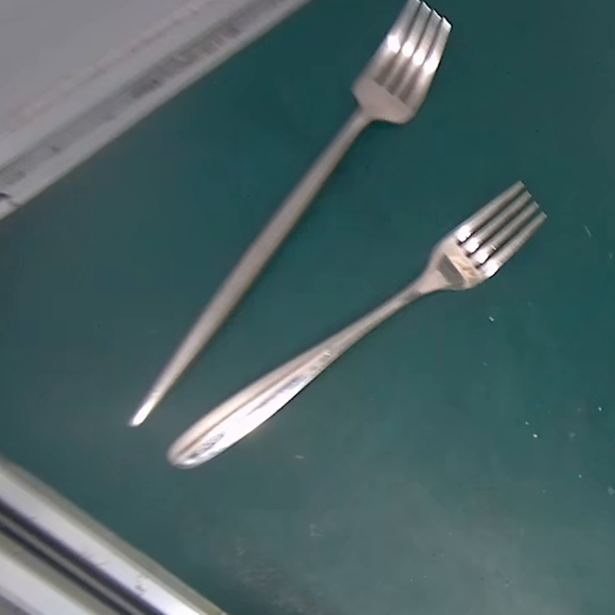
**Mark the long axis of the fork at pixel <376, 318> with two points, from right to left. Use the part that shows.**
<538, 204> and <170, 462>

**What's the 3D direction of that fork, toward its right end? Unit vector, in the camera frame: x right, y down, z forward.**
[0.79, -0.61, -0.07]

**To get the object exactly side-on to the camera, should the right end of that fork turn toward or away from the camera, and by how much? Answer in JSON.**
{"turn": "away", "degrees": 1}

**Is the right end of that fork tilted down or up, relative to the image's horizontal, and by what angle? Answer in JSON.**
{"direction": "up", "degrees": 35}

